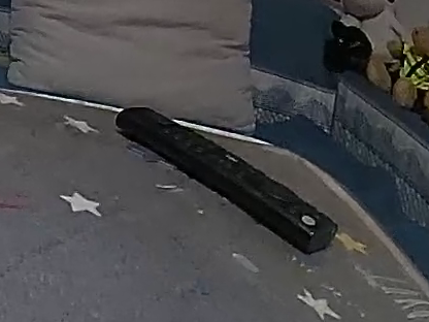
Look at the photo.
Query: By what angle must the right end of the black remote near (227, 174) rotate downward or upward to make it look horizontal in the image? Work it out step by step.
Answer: Ends: right (328, 244); left (120, 109)
Result: Turn it up by 33°.
